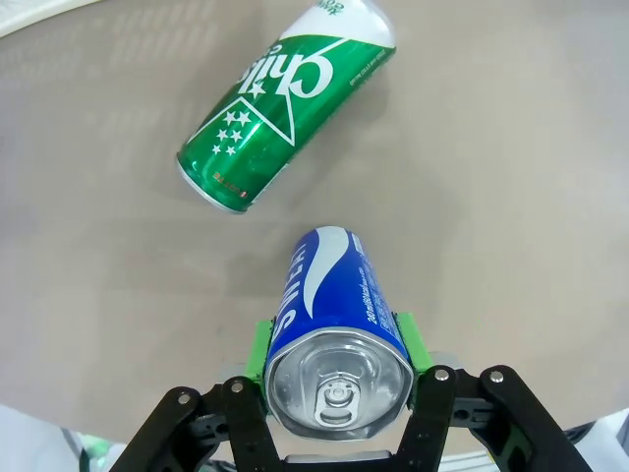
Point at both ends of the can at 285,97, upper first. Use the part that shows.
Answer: 375,5 and 203,196
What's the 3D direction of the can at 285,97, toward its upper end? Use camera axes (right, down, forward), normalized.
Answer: [0.66, -0.72, -0.20]
